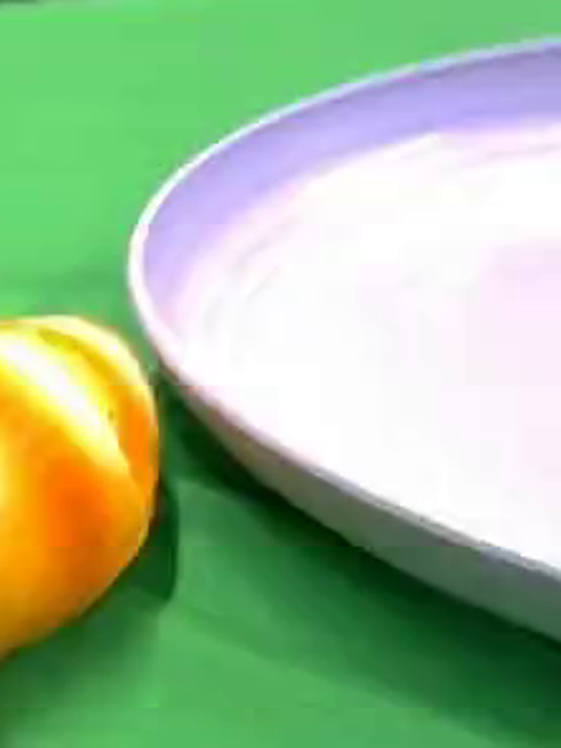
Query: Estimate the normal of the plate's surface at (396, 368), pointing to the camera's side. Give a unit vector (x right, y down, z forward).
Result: (0.07, -0.85, -0.53)
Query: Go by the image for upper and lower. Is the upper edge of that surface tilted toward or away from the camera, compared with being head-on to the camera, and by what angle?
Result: 59 deg away from the camera
